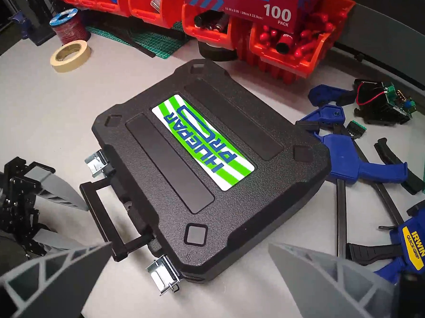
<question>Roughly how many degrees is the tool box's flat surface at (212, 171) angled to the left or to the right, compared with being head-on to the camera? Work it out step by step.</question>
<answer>Normal (right, down, forward): [-0.07, -0.53, -0.85]
Result: to the left by 4 deg</answer>
